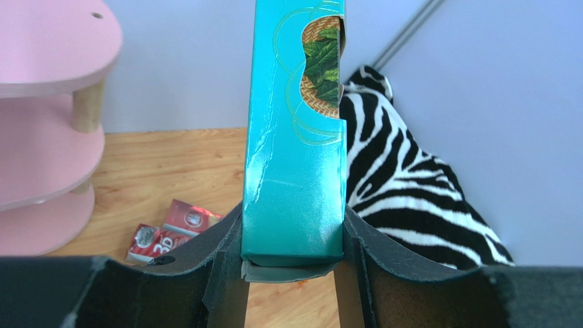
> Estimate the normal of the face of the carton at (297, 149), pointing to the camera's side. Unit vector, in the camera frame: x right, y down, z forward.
(0.02, -0.23, -0.97)
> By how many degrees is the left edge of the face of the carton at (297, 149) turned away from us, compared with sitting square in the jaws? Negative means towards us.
-2
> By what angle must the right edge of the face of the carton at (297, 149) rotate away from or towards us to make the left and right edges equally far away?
turn it towards us by 3°
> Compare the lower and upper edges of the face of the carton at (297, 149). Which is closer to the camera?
lower
